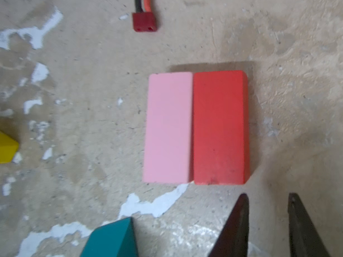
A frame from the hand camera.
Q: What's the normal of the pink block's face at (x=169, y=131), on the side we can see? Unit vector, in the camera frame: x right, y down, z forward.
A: (-0.56, 0.00, -0.83)
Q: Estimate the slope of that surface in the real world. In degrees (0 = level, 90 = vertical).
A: 0°
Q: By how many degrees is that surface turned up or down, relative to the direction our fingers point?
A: Up by 34°
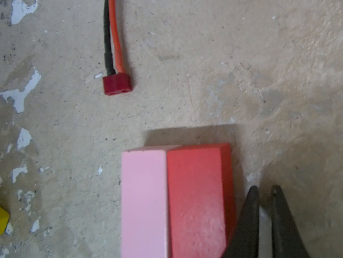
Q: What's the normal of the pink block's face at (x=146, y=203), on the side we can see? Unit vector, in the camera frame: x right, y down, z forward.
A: (-0.63, 0.08, -0.77)
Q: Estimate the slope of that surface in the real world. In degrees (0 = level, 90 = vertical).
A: 2°
